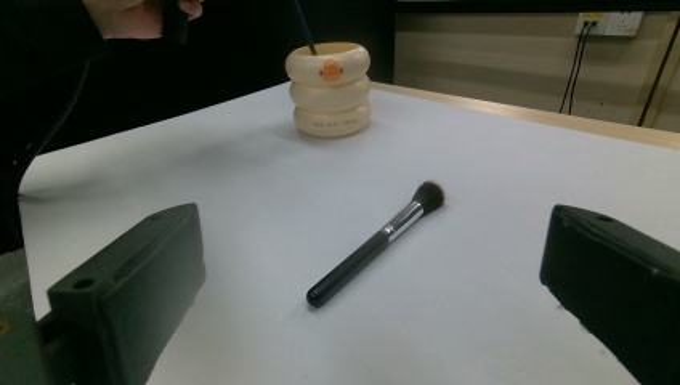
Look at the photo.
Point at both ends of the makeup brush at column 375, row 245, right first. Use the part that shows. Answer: column 440, row 188 and column 309, row 303
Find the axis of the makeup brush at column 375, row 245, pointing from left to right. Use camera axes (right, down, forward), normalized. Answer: x=0.67, y=-0.45, z=0.59
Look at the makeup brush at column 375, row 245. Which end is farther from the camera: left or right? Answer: Right.
